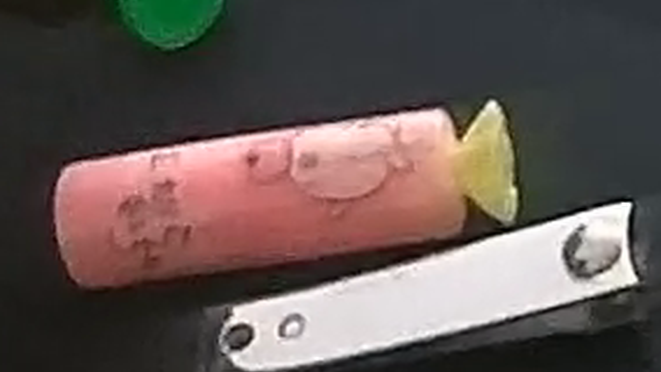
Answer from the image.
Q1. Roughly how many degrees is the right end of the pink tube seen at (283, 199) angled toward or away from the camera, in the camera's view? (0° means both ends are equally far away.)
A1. Toward by 13°.

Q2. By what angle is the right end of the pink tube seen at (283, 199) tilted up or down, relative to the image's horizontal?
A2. Up by 9°.

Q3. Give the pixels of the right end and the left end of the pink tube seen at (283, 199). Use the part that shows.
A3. (513, 161) and (55, 237)

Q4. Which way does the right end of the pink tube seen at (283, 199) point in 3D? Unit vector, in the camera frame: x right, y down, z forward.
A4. (0.97, -0.16, -0.19)

